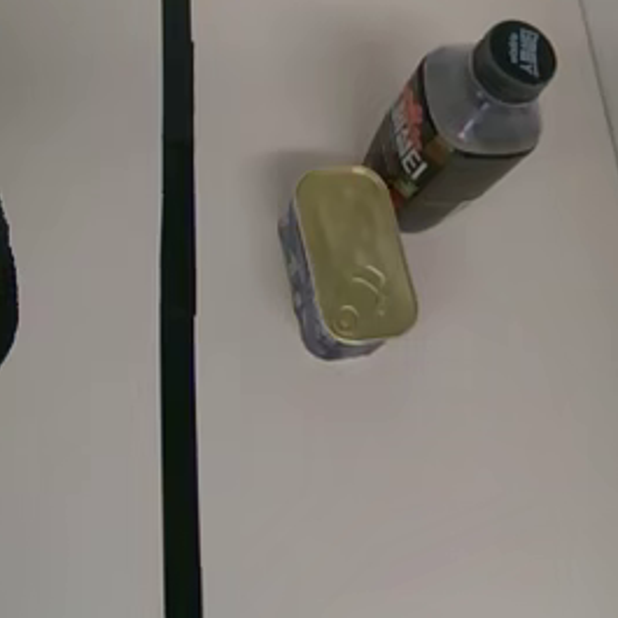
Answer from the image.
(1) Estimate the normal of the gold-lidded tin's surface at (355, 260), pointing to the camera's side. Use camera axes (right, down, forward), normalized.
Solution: x=0.21, y=-0.28, z=-0.94
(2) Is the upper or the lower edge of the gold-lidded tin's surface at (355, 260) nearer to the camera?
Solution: lower
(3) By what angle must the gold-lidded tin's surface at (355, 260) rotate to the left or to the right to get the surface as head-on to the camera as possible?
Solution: turn it left by 15 deg
